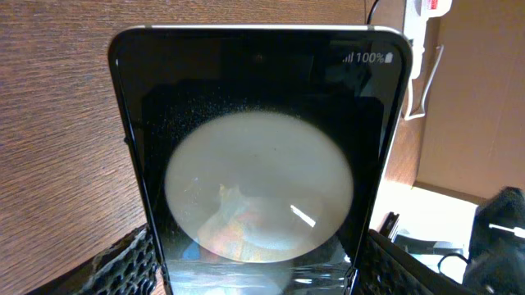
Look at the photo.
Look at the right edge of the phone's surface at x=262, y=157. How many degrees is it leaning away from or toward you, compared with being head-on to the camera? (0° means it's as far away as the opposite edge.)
2 deg toward me
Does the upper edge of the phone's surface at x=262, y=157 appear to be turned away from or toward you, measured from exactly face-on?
toward me
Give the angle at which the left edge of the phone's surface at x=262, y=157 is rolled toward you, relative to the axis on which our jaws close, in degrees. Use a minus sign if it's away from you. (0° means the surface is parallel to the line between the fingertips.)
-2
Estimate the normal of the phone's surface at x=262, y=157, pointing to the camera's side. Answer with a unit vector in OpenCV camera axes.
x=-0.03, y=0.40, z=-0.92
